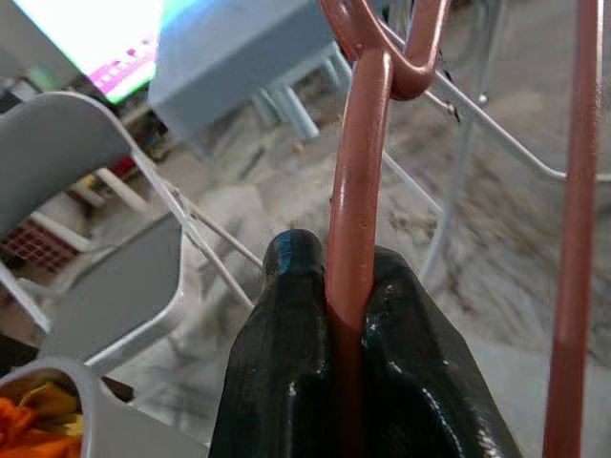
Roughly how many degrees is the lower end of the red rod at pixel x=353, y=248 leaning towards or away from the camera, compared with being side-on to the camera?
Towards by 12°
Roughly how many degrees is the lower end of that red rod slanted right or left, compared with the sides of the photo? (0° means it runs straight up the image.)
Left by 4°
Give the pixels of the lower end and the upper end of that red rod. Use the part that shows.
x=340, y=456 and x=365, y=48
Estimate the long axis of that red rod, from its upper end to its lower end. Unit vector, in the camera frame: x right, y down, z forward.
x=-0.09, y=0.98, z=-0.20
